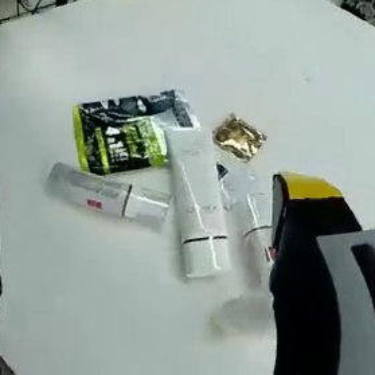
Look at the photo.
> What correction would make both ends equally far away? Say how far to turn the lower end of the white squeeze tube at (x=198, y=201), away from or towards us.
Turn it 32 degrees away from us
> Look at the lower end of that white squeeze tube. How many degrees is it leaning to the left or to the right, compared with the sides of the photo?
8 degrees right
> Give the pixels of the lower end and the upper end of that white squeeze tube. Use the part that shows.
(x=207, y=275) and (x=187, y=126)
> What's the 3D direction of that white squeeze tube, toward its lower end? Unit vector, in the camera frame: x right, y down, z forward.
(0.11, 0.83, -0.54)
